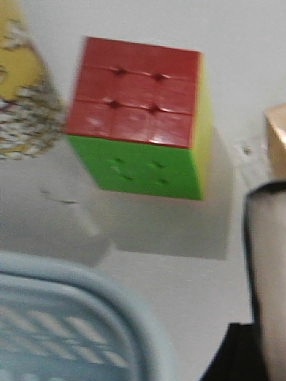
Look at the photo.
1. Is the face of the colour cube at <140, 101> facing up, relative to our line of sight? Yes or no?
yes
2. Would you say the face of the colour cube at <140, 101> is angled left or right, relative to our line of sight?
left
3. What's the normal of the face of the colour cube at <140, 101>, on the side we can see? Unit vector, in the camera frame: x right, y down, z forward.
[-0.14, -0.42, -0.89]
